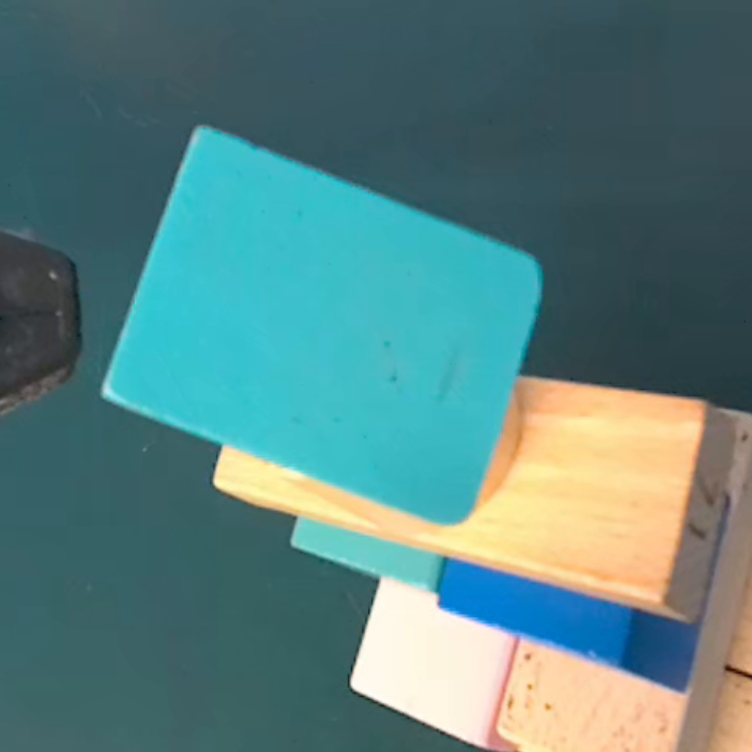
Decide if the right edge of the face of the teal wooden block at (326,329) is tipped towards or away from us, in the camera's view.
away from us

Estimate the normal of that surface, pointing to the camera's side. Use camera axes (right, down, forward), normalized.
x=0.20, y=-0.10, z=-0.98

